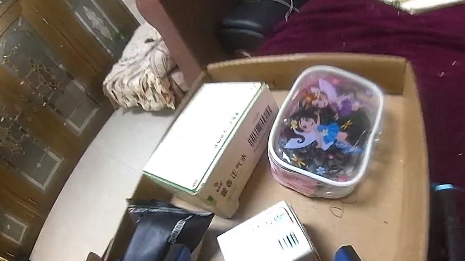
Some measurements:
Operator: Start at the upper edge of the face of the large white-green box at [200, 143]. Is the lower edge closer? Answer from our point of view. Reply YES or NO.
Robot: YES
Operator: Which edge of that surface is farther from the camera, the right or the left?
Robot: Left.
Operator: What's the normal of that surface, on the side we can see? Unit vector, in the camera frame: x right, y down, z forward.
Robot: [-0.45, -0.62, -0.64]
